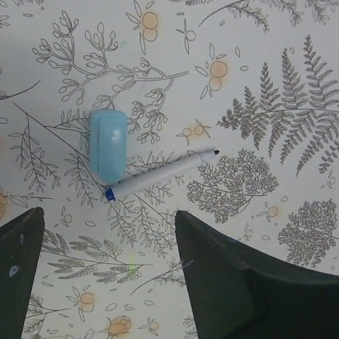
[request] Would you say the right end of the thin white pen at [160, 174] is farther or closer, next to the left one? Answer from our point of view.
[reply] Farther.
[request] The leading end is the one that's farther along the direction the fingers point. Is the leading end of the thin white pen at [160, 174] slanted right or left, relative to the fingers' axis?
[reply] Right.
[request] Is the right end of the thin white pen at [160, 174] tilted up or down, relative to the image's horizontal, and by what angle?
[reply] Up by 23°.
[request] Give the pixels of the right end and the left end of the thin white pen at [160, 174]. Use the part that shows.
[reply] [218, 150] and [106, 197]
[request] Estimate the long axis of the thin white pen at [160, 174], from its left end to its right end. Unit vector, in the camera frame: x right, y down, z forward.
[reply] (0.89, -0.38, 0.25)
